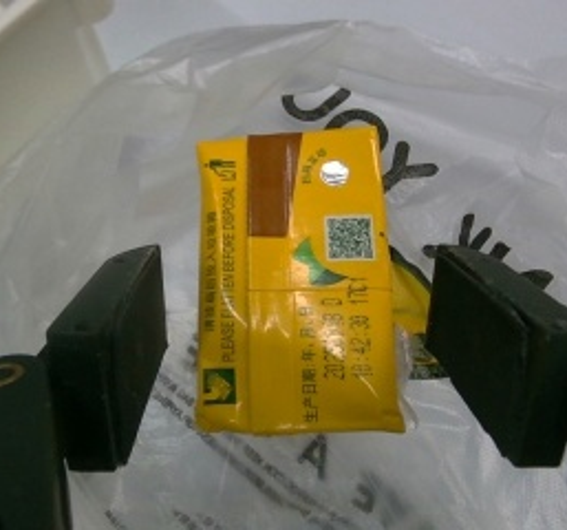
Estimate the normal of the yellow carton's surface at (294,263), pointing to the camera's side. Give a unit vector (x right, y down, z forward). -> [-0.02, -0.28, -0.96]
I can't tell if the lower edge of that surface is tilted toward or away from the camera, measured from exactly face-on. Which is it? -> toward
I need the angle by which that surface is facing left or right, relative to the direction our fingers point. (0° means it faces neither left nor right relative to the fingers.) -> left by 4 deg
